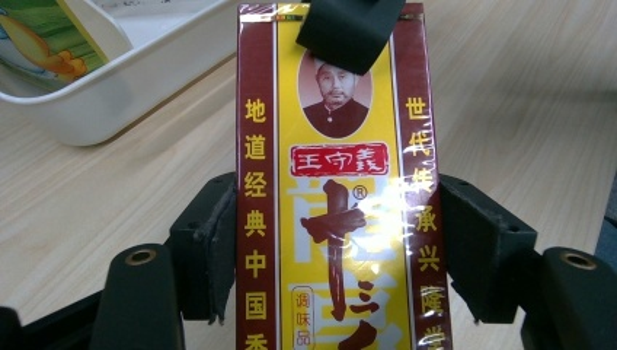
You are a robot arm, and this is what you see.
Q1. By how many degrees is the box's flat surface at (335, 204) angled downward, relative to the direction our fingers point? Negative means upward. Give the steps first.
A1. Normal (right, down, forward): (0.04, -0.17, -0.98)
Fingers: (0.00, -0.30, 0.95)
Result: -27

